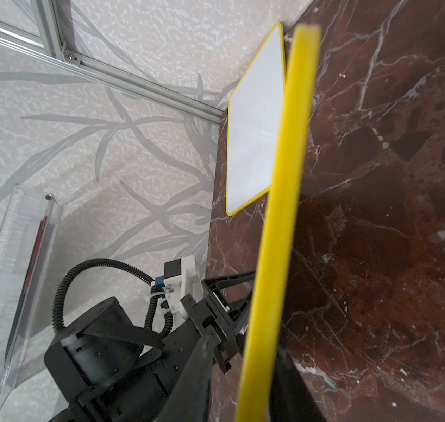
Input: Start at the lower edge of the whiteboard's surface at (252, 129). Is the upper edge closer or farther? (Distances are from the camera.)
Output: farther
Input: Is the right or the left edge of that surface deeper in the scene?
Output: left
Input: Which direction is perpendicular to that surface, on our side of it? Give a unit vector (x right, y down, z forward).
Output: (-0.90, -0.17, -0.39)
